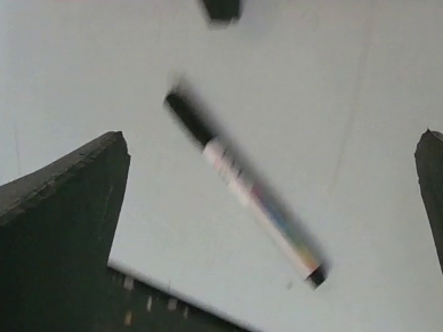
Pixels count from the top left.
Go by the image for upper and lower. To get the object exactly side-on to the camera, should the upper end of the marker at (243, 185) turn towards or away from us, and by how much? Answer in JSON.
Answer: {"turn": "towards", "degrees": 11}
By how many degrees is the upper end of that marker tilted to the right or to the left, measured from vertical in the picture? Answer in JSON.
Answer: {"direction": "left", "degrees": 40}
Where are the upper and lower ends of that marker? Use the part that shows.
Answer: (167, 94) and (323, 281)
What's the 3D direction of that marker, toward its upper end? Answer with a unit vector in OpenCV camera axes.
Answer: (-0.62, -0.74, 0.24)
